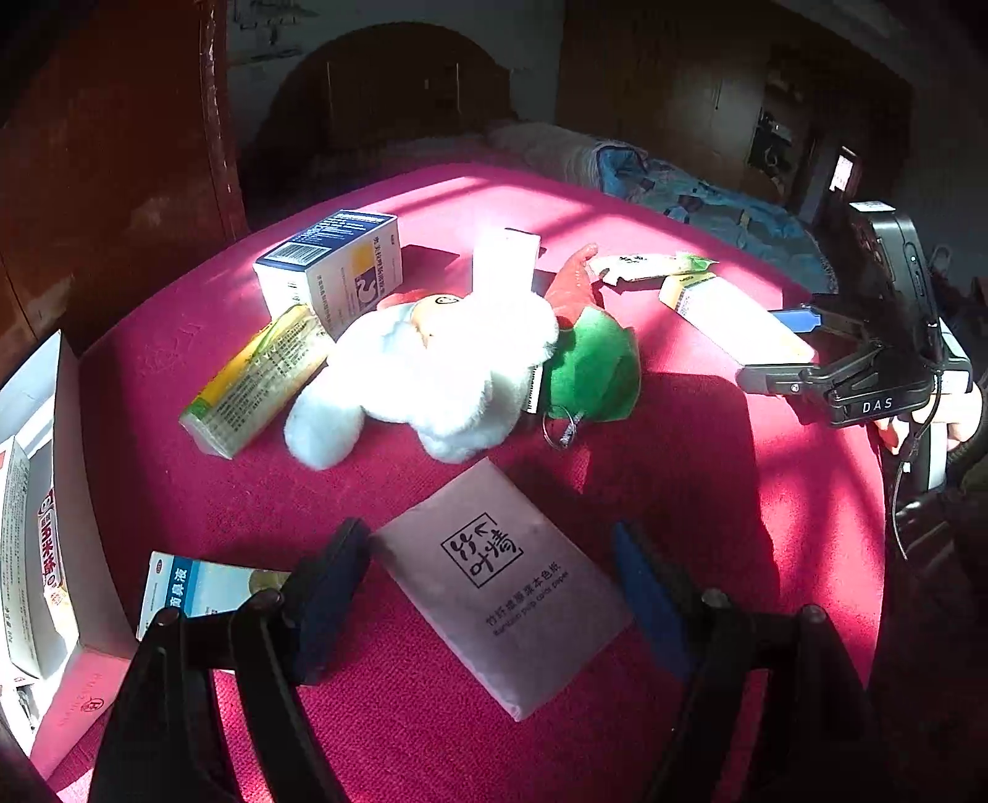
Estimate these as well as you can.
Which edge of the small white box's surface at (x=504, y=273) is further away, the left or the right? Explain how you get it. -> Normal (right, down, forward): x=-0.24, y=0.63, z=-0.74
Result: left
